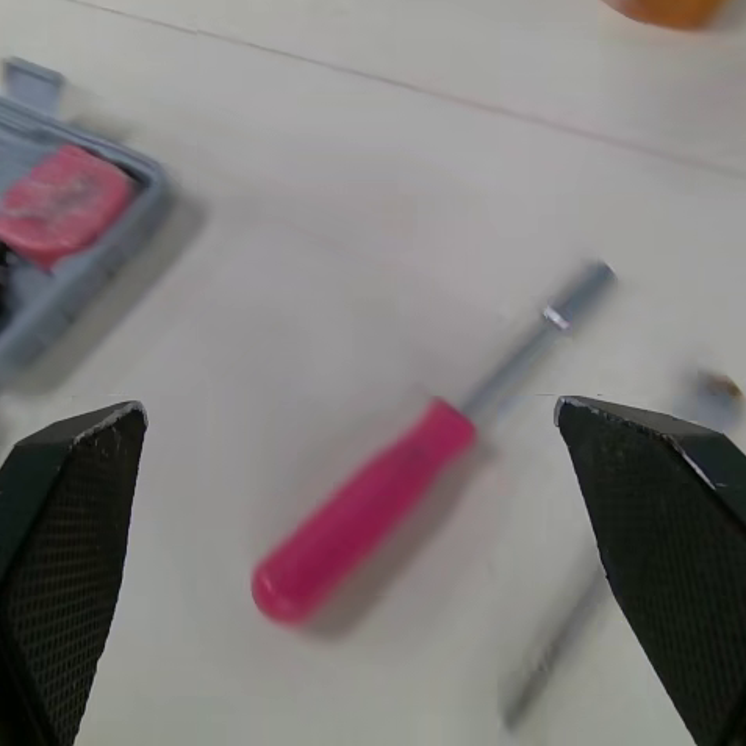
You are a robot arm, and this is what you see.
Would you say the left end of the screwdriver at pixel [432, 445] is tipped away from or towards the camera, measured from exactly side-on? towards the camera
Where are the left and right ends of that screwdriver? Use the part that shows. [261, 611] and [611, 269]
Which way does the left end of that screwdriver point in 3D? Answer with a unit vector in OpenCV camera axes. [-0.66, 0.56, -0.50]
